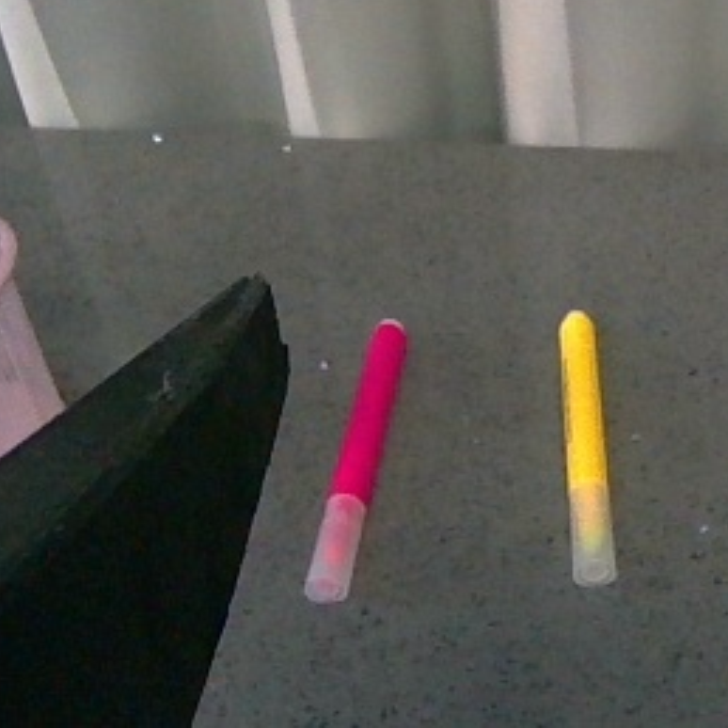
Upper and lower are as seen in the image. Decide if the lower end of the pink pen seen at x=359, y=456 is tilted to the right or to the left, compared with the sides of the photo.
To the left
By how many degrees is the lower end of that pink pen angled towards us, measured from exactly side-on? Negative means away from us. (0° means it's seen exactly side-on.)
38
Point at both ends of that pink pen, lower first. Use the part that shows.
x=321, y=603 and x=394, y=320
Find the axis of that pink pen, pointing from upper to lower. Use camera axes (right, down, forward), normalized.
x=-0.18, y=0.72, z=-0.66
